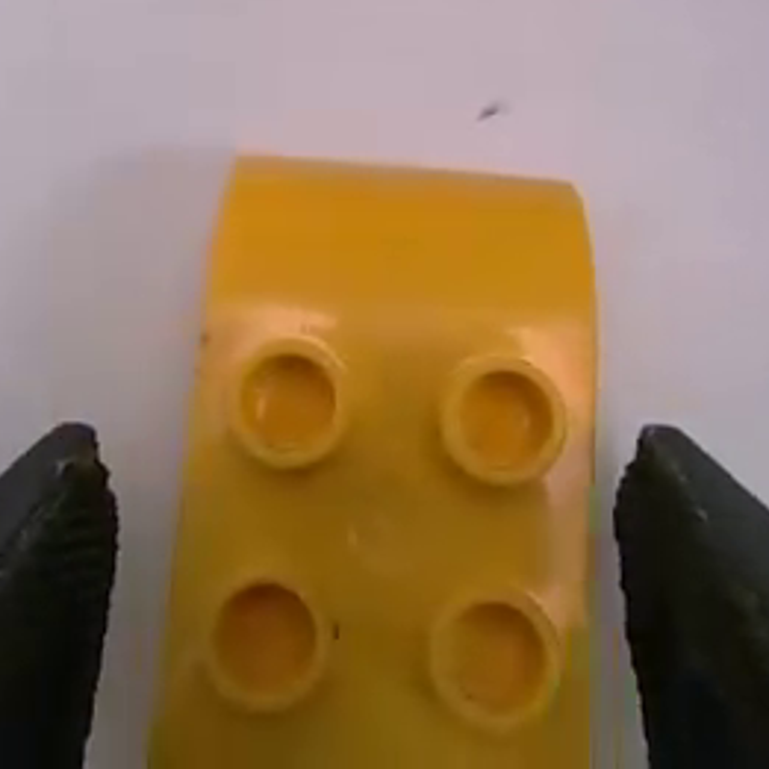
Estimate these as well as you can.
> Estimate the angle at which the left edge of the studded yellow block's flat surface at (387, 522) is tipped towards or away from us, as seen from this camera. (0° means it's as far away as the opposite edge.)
0 deg.
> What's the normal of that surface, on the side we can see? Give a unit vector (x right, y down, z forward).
[0.00, 0.04, -1.00]
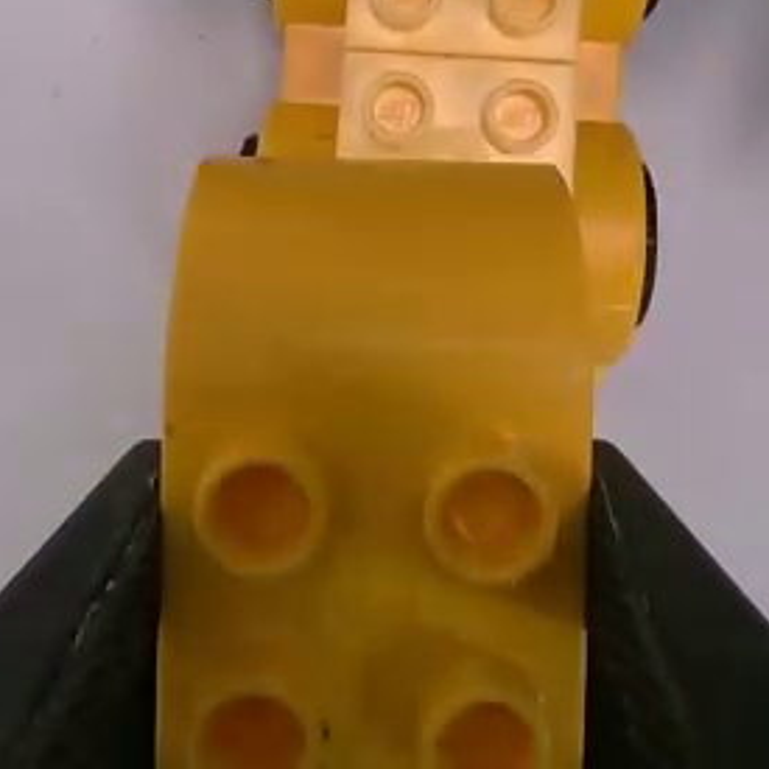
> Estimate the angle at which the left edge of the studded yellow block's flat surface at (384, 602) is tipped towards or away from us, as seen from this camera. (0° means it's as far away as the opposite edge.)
1 deg away.
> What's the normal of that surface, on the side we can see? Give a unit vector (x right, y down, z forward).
[-0.01, 0.17, -0.98]
